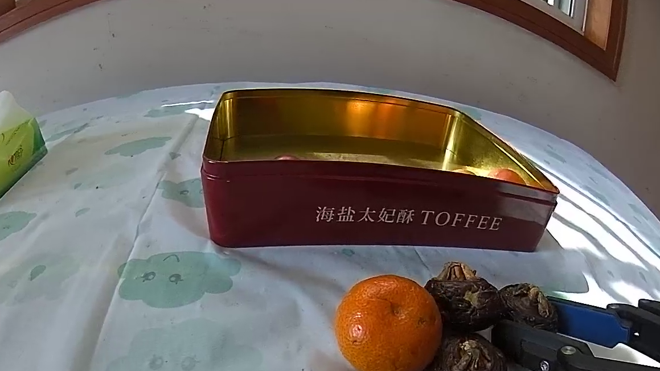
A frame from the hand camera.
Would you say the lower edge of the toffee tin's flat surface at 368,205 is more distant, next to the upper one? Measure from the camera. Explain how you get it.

Normal (right, down, forward): (0.18, 0.43, -0.88)
Result: yes

